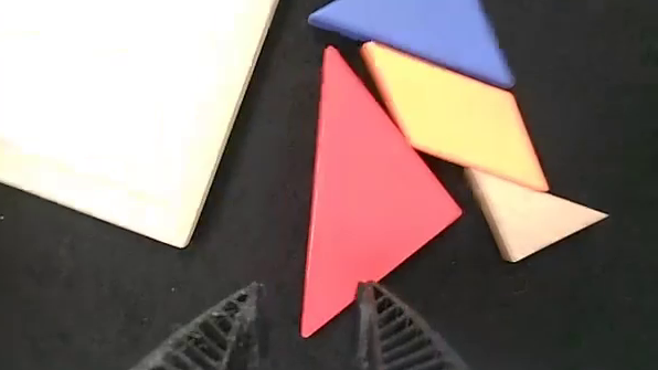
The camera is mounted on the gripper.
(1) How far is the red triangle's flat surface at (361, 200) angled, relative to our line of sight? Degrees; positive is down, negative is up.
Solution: 7
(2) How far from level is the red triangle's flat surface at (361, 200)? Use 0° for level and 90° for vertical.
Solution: 0 degrees
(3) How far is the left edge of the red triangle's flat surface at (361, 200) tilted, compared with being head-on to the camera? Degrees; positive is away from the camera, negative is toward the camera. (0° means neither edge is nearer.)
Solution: -10
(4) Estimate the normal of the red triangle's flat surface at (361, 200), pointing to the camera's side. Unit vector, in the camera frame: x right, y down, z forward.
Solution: [0.12, 0.08, -0.99]
